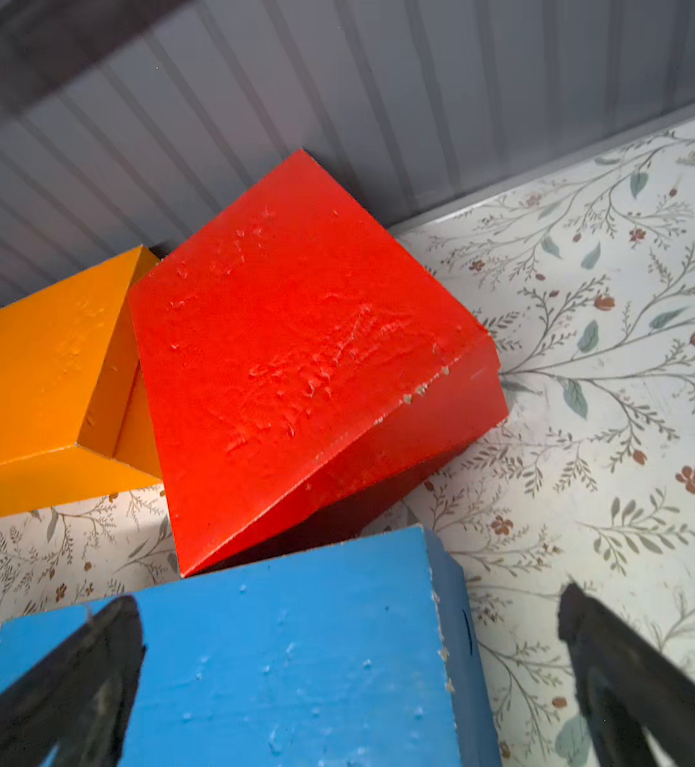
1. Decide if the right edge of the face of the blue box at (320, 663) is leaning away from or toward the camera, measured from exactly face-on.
toward
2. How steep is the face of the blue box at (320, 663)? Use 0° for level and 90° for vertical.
1 deg
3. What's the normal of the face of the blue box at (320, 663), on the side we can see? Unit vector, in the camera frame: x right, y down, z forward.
[-0.42, -0.47, -0.78]
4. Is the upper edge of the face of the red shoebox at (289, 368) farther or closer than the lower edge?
farther
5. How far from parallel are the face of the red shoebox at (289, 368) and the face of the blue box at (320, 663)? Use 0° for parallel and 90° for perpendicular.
0 deg
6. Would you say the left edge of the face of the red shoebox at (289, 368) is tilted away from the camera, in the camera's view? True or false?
true
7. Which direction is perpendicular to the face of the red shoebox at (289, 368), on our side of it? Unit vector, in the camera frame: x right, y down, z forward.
[-0.43, -0.47, -0.77]
